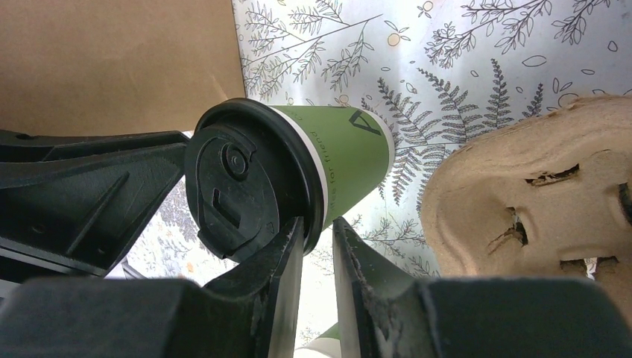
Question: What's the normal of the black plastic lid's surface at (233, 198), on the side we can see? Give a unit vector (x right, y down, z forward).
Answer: x=-0.58, y=0.29, z=-0.76

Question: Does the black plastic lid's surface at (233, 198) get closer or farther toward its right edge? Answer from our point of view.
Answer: Closer.

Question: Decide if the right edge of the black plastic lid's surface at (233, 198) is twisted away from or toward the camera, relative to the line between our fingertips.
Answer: Toward.

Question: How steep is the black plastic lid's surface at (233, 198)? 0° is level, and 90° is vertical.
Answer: 4 degrees.

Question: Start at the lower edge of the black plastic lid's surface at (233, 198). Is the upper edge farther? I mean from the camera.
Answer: No.

